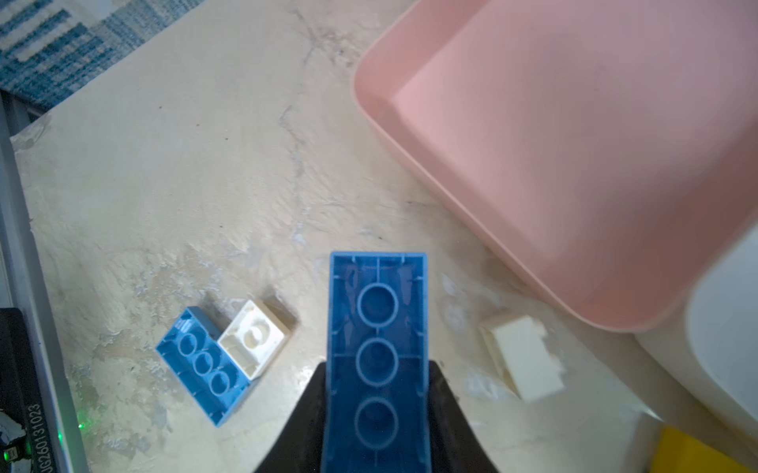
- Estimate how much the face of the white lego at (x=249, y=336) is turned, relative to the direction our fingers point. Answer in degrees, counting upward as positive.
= 31
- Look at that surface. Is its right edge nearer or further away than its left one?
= Nearer
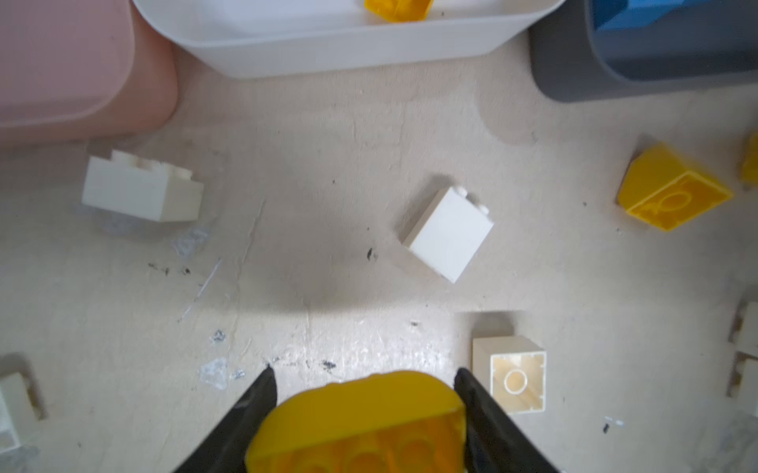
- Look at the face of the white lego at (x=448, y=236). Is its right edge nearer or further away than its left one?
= Further away
